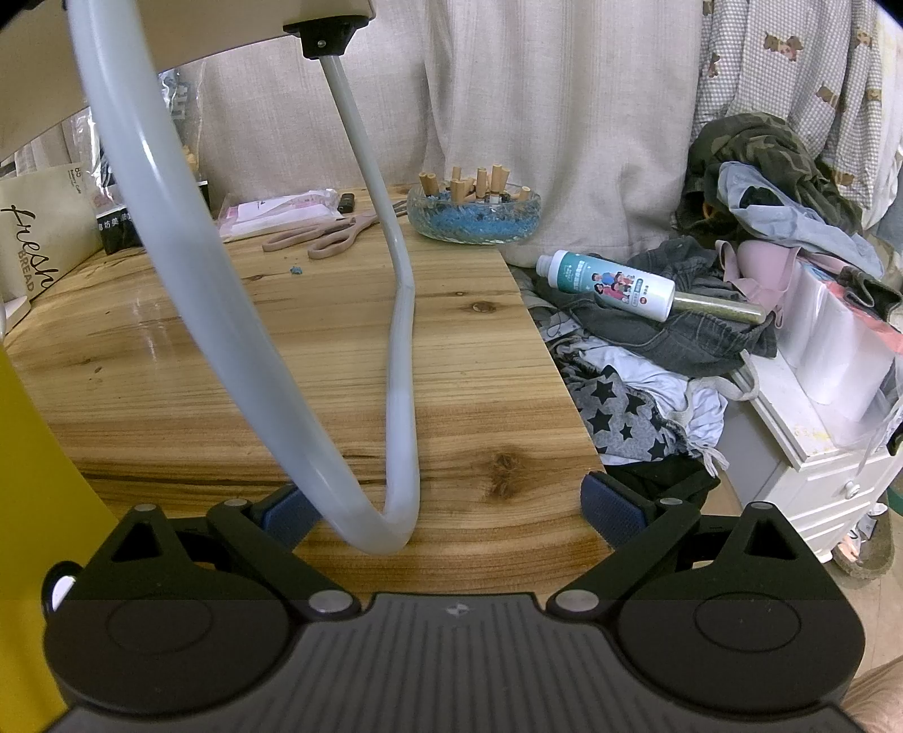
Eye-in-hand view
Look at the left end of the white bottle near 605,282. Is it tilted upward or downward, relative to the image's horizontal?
Upward.

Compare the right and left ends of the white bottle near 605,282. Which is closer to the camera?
The right end.

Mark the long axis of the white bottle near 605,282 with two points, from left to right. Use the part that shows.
537,261 and 672,305

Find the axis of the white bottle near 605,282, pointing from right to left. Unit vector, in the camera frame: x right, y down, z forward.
[-0.81, -0.35, 0.46]

